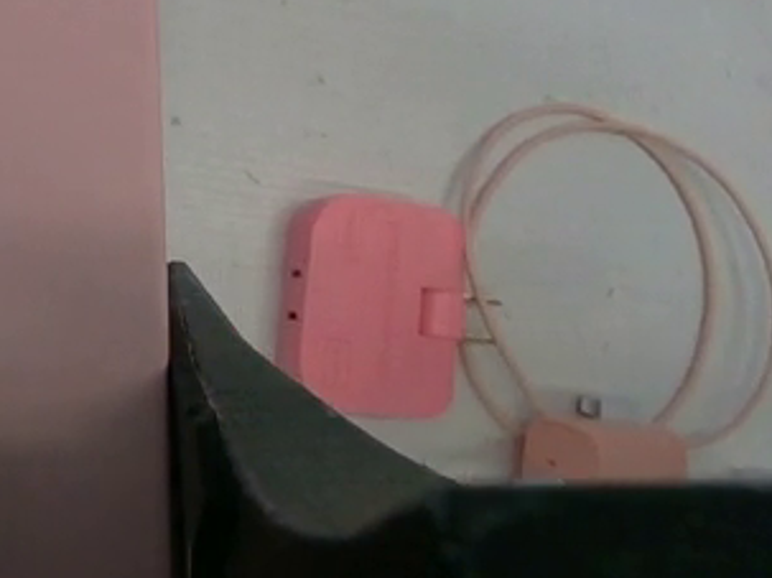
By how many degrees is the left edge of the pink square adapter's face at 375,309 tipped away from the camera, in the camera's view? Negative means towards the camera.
-33
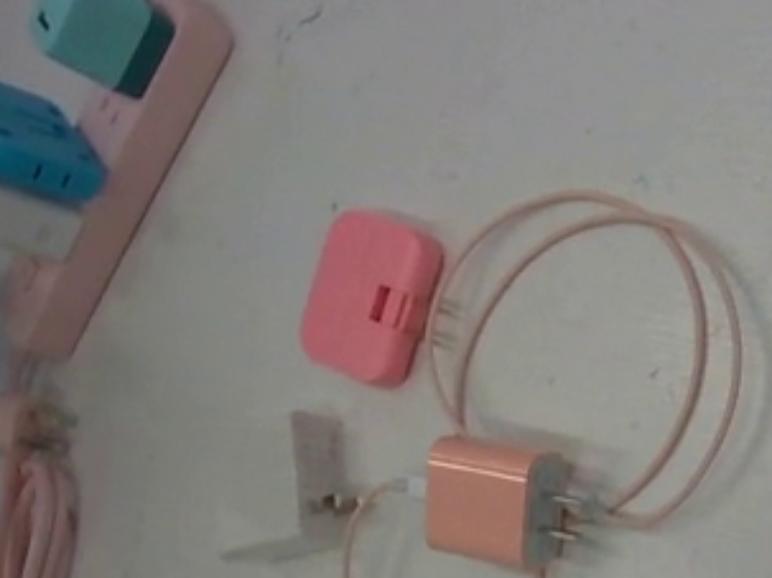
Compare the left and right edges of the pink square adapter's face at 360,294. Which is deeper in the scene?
left
